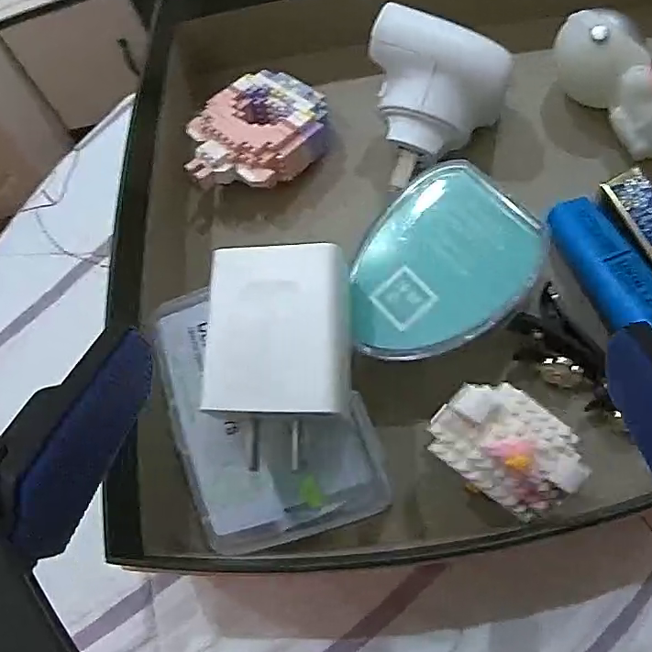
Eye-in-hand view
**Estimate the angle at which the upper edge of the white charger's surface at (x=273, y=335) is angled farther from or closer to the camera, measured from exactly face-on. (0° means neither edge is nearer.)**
17 degrees farther from the camera

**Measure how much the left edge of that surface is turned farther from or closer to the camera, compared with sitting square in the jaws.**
6 degrees farther from the camera

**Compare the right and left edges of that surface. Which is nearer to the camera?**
the right edge

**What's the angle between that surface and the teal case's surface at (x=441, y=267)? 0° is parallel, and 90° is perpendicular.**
7 degrees

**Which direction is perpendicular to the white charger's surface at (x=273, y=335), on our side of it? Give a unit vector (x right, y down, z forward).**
[-0.17, -0.30, -0.94]

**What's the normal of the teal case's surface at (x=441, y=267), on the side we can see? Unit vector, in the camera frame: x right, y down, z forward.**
[-0.22, -0.19, -0.96]

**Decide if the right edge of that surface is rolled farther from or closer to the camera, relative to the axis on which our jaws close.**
closer to the camera

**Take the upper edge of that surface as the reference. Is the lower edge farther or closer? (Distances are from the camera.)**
closer

